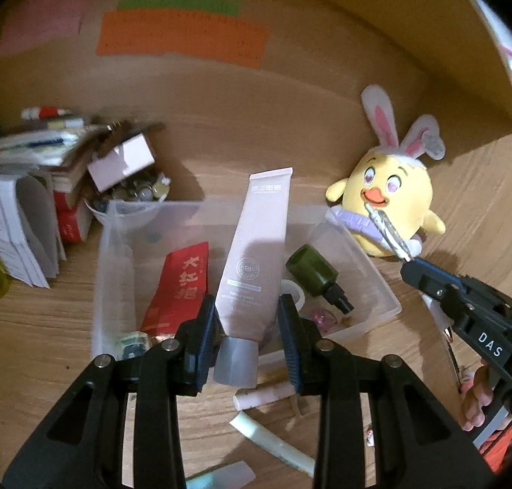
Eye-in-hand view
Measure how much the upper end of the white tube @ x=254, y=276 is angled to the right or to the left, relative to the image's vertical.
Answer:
right by 9 degrees
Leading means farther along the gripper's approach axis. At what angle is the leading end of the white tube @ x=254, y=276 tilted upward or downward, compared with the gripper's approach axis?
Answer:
up by 38 degrees
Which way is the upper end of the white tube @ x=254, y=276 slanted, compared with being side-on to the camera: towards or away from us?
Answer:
away
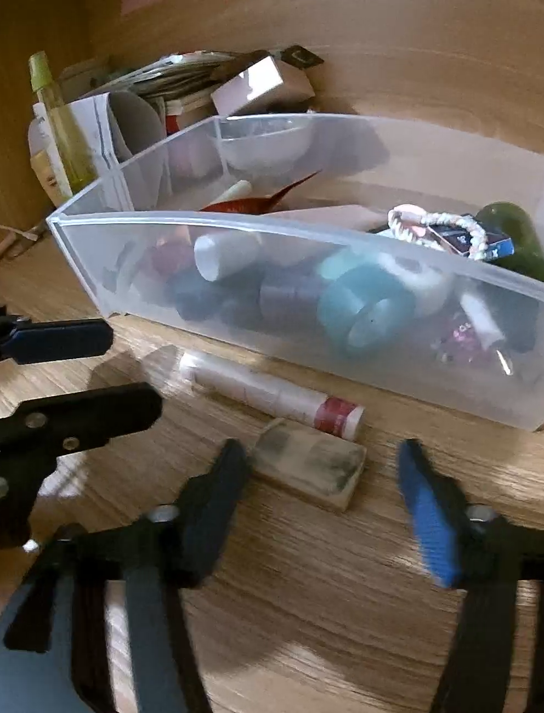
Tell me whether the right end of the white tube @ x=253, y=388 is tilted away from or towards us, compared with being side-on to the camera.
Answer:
towards
